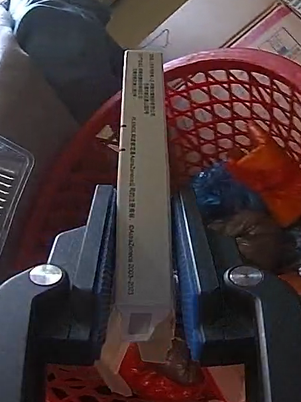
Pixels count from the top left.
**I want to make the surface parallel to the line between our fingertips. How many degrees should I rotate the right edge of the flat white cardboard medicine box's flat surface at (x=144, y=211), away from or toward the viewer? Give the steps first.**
Normal (right, down, forward): [-0.03, -0.57, -0.82]
Line between the fingertips: [1.00, 0.00, 0.03]
Result: turn it 3 deg away from the viewer

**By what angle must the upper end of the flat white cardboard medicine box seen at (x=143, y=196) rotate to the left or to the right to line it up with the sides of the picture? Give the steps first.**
Ends: upper (x=142, y=50); lower (x=143, y=341)
Result: 0 deg

